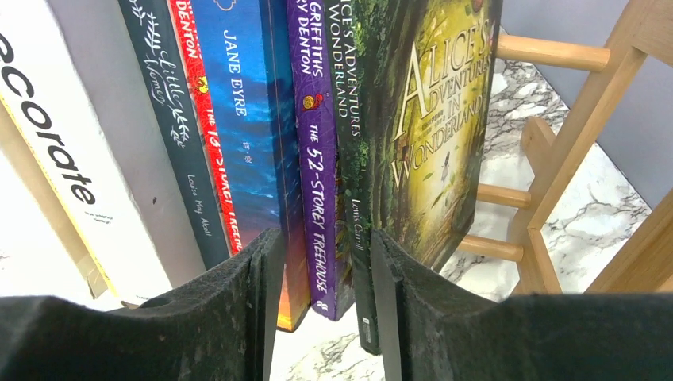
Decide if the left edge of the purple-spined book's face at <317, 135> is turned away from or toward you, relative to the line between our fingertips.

away

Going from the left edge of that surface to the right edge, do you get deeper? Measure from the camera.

no

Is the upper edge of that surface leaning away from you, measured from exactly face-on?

no

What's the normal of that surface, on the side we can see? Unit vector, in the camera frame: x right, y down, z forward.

[-0.40, 0.55, -0.74]

